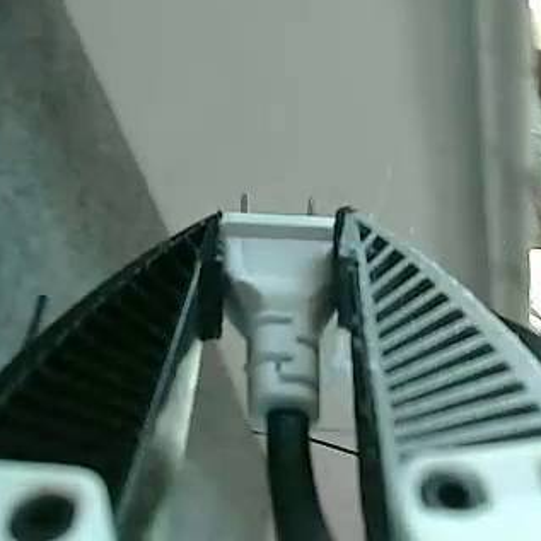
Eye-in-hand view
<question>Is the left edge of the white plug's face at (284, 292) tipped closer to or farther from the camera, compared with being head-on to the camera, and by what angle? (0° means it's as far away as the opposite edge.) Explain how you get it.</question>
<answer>Normal (right, down, forward): [0.09, -0.54, -0.83]
Result: 7 deg closer</answer>
